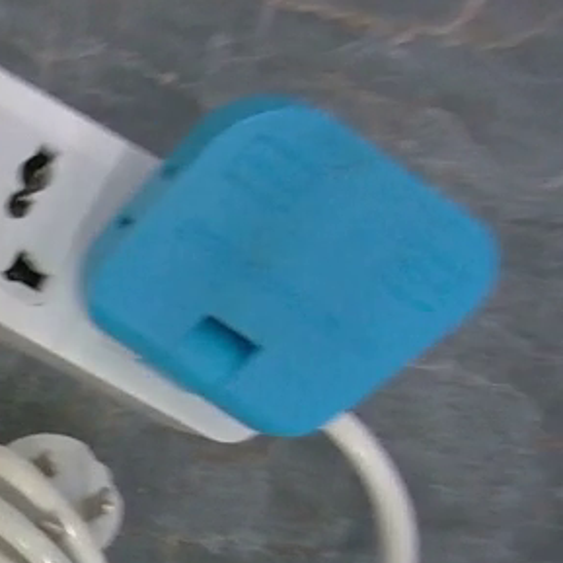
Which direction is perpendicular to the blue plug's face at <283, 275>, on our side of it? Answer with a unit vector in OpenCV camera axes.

(0.29, 0.35, -0.89)

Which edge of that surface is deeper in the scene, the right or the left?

The right edge.

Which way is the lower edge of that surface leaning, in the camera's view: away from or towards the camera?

Away from the camera.

